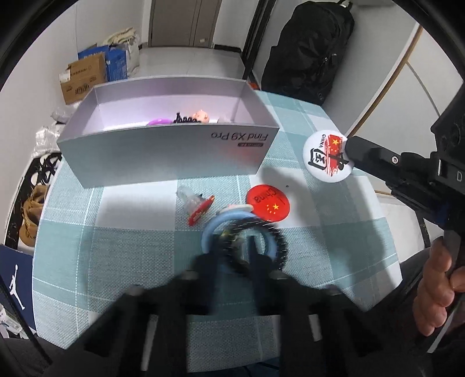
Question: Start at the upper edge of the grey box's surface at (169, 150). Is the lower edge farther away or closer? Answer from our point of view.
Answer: farther away

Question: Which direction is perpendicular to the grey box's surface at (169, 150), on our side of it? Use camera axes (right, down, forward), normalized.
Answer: x=0.23, y=0.83, z=-0.51

